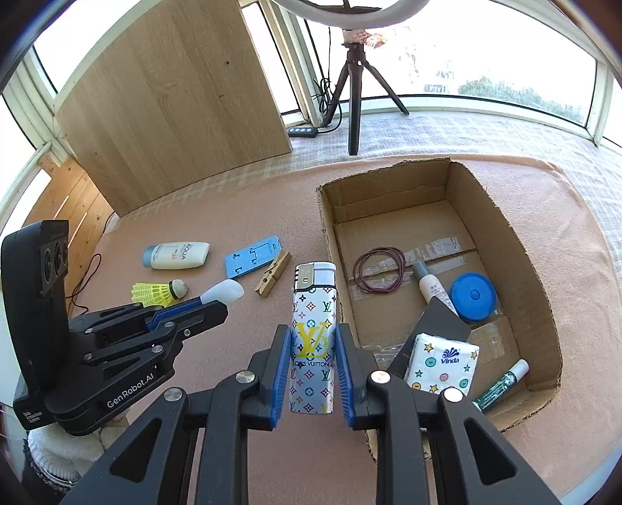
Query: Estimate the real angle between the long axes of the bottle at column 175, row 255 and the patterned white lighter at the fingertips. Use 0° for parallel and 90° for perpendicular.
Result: 89°
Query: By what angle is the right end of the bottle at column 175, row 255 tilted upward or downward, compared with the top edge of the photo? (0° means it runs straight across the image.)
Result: Upward by 4°
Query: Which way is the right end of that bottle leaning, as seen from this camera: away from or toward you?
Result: Toward me
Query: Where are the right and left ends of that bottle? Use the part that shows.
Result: column 209, row 253 and column 142, row 258
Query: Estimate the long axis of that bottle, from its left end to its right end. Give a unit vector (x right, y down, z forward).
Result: (0.98, -0.03, -0.20)
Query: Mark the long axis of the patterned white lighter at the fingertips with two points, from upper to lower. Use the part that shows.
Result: column 317, row 261 and column 307, row 413
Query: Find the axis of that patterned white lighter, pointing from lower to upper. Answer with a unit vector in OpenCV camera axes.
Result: (0.07, -0.93, 0.37)
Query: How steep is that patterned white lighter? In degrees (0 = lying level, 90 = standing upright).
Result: 10°
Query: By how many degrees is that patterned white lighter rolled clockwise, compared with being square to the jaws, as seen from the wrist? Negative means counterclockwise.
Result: 5
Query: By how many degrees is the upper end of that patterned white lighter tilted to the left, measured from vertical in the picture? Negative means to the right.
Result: -4
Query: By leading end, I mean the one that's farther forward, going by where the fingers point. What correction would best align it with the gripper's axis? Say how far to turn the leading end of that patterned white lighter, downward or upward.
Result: Turn it downward by 57°
